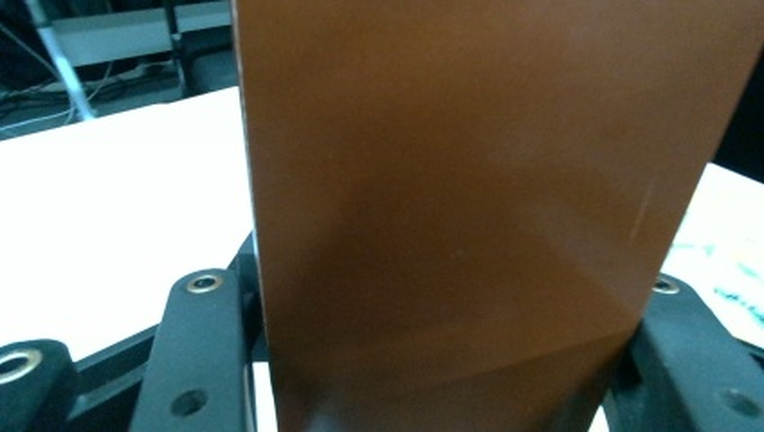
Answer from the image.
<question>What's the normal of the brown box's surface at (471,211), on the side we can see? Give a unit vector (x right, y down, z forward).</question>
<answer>(0.04, 0.43, -0.90)</answer>
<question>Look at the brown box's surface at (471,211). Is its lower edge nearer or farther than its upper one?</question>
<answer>Farther</answer>
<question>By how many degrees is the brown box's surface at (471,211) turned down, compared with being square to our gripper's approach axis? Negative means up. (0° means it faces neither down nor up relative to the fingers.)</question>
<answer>8</answer>
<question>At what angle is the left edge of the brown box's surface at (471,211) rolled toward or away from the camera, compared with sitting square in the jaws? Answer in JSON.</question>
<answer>{"direction": "toward", "degrees": 2}</answer>
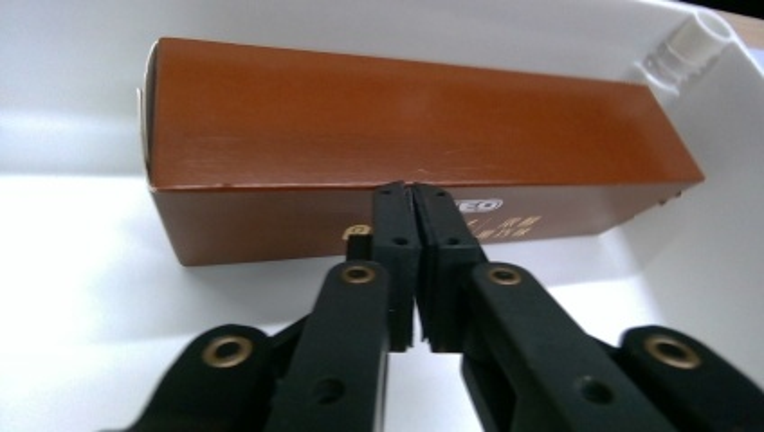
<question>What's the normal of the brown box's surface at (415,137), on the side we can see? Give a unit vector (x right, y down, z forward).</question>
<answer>(0.28, -0.45, -0.85)</answer>
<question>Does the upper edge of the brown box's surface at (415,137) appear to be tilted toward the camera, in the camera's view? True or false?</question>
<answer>False</answer>
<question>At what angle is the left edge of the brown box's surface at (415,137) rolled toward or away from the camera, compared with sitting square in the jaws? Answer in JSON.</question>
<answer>{"direction": "toward", "degrees": 16}</answer>
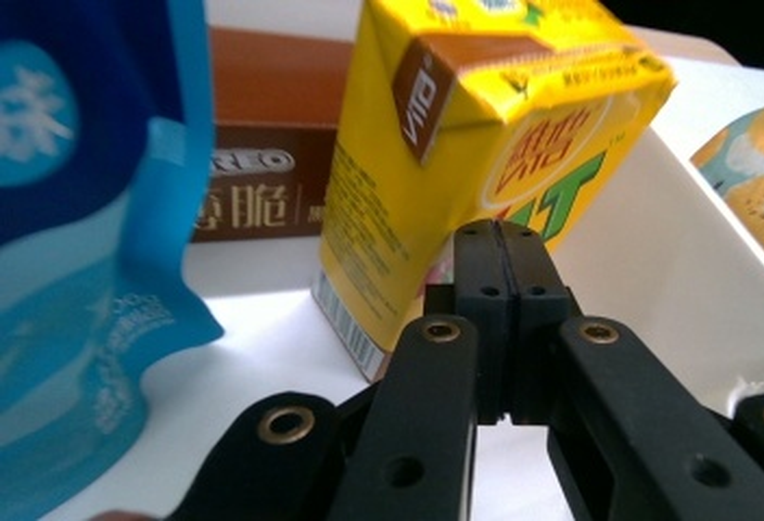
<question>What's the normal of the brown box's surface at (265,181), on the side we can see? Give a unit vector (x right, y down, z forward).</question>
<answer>(0.25, 0.80, -0.55)</answer>
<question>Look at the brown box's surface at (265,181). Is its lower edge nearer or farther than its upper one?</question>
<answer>Farther</answer>
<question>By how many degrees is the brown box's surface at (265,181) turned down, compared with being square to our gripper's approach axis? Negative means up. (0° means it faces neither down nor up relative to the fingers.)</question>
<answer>41</answer>
